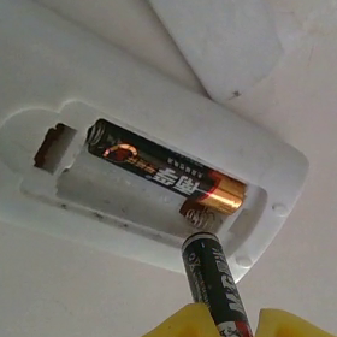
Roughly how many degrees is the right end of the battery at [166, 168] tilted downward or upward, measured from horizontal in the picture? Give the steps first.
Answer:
Ends: right [242, 203]; left [87, 133]
Result: down by 24°
